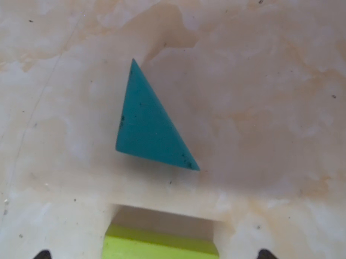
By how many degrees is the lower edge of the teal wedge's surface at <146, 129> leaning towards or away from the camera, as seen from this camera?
0°
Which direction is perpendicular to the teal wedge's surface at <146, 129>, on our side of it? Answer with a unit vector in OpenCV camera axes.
x=0.06, y=0.01, z=-1.00
